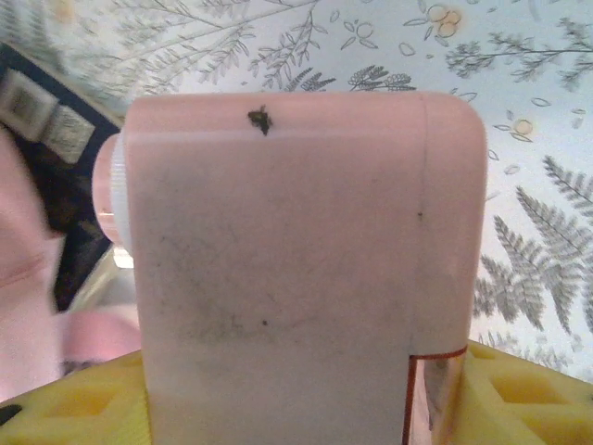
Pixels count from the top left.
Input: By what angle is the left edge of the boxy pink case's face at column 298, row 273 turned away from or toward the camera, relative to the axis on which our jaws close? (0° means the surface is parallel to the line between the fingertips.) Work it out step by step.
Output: Normal (right, down, forward): (-0.03, 0.20, -0.98)
Line between the fingertips: (1.00, -0.02, -0.01)
Result: 2 deg away.
